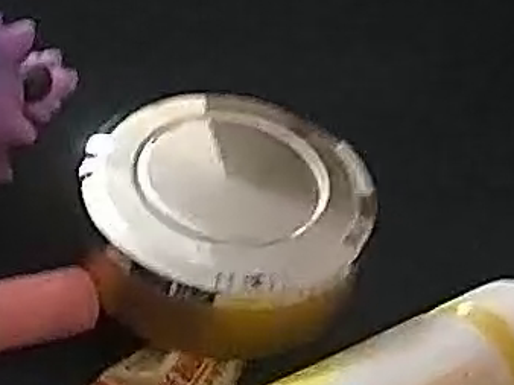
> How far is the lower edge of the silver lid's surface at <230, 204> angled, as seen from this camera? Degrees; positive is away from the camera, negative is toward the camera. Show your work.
Normal (right, down, forward): [0.18, -0.69, -0.70]
Result: -44
